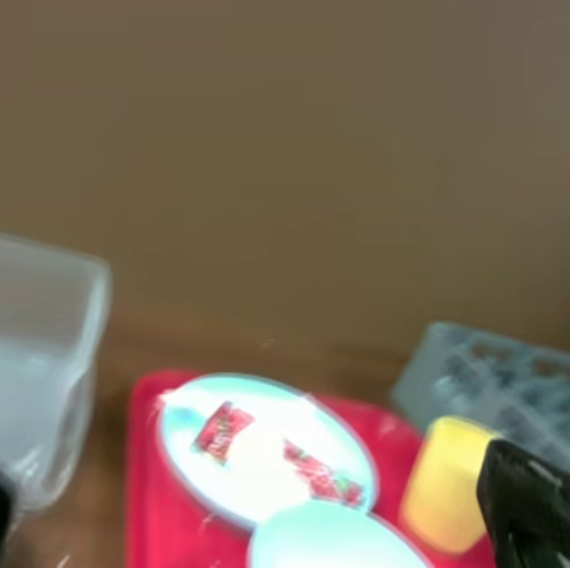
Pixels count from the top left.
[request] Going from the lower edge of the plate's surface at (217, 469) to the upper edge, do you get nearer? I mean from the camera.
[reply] No
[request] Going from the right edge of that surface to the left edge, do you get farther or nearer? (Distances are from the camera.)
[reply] Nearer
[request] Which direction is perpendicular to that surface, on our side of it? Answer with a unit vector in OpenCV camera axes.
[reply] (0.33, -0.88, -0.35)
